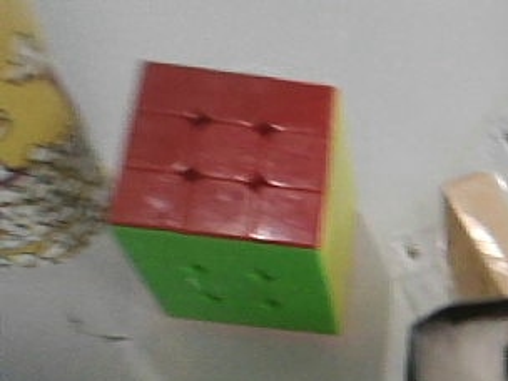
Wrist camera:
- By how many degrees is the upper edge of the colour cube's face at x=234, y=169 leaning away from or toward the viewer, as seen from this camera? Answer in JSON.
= {"direction": "away", "degrees": 35}
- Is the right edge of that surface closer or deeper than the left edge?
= Closer
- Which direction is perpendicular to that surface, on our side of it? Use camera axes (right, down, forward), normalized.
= x=-0.11, y=-0.55, z=-0.83
